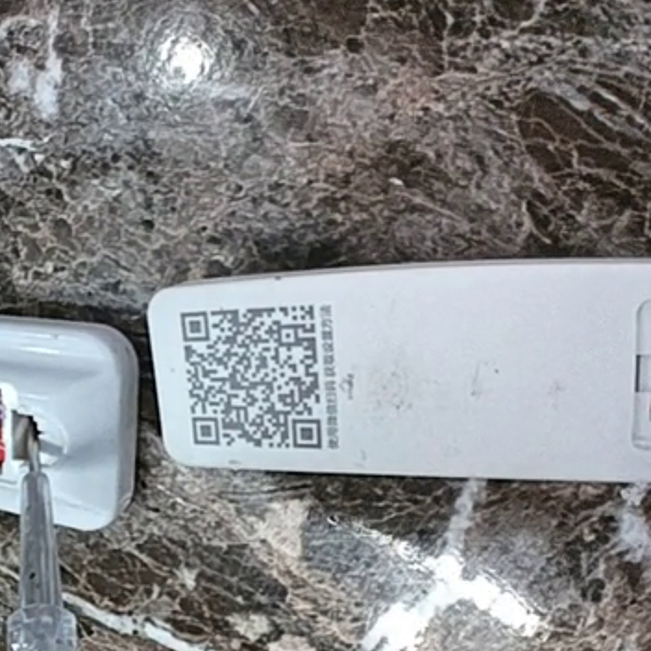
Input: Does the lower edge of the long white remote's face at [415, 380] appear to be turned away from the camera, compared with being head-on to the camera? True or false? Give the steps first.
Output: Normal (right, down, forward): x=-0.18, y=0.12, z=-0.98
Result: True
